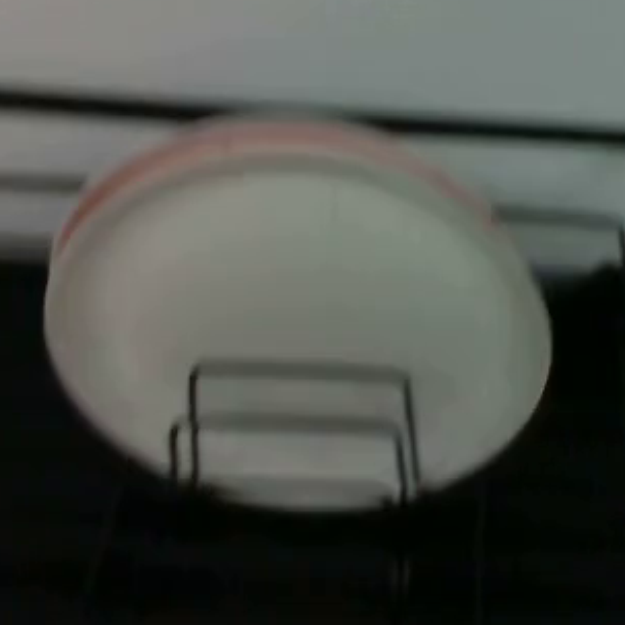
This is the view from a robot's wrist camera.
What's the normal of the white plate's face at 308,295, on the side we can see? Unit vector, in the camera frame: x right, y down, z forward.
[-0.11, 0.54, -0.83]

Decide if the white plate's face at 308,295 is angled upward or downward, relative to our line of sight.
Down

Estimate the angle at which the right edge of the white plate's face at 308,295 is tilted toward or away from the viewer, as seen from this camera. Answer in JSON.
{"direction": "toward", "degrees": 8}

